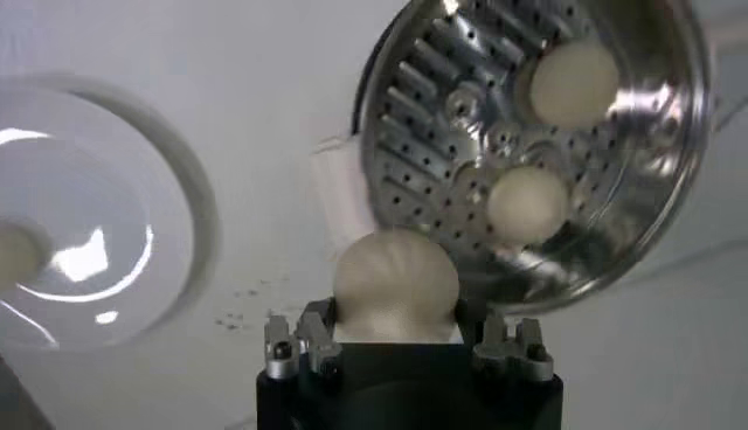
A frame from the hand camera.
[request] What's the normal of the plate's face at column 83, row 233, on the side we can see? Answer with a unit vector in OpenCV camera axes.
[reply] x=0.12, y=0.25, z=-0.96
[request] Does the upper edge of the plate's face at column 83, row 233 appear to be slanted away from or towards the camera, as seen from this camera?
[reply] towards
